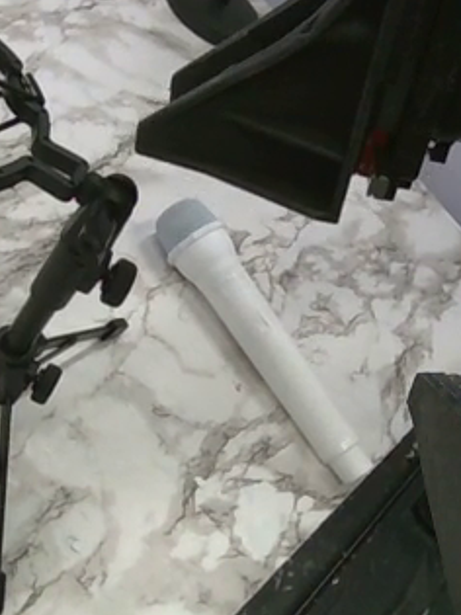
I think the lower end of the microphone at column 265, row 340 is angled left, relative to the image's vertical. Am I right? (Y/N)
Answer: N
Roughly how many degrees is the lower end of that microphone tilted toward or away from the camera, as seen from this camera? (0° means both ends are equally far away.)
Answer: toward by 2°
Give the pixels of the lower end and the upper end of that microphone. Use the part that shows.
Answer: column 359, row 479 and column 173, row 204
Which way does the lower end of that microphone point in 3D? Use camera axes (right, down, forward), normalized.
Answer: [0.56, 0.83, -0.09]
